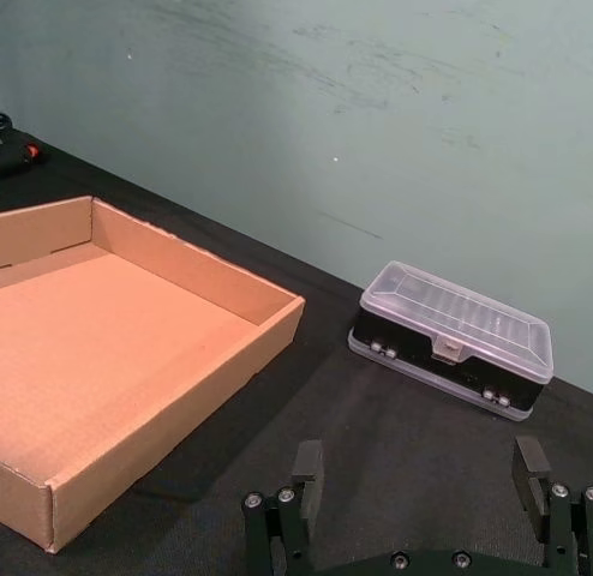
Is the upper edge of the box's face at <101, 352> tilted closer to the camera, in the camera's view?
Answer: nope
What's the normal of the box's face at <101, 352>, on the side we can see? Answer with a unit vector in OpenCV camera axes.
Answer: (0.23, -0.84, -0.49)
